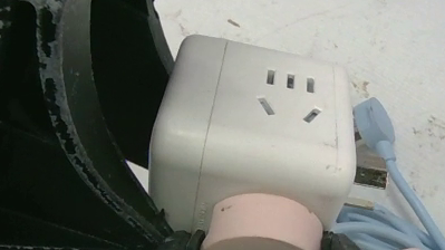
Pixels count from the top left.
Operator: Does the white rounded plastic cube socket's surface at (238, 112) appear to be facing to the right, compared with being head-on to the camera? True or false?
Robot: true
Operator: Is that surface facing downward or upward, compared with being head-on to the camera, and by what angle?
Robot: 47 degrees up
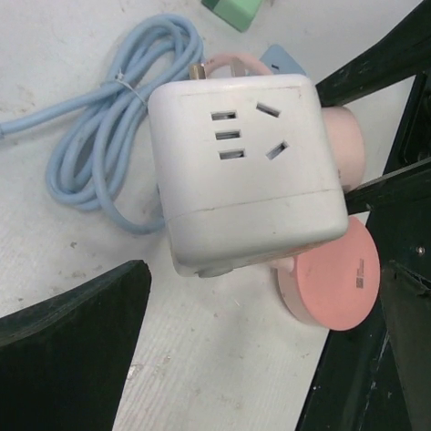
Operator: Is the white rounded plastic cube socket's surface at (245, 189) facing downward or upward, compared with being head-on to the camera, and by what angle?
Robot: 16 degrees up
